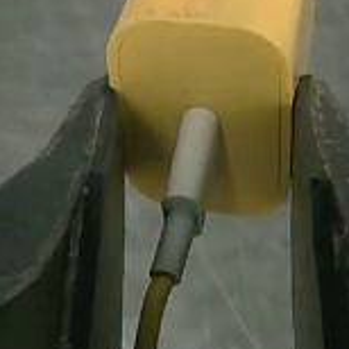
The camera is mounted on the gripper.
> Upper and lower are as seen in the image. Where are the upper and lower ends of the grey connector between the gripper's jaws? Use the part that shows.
<204, 108> and <167, 277>
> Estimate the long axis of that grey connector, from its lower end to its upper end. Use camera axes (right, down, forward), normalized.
(0.19, -0.81, 0.56)
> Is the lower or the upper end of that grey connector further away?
The upper end.
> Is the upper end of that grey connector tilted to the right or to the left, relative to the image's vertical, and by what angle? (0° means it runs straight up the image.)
To the right by 12°.
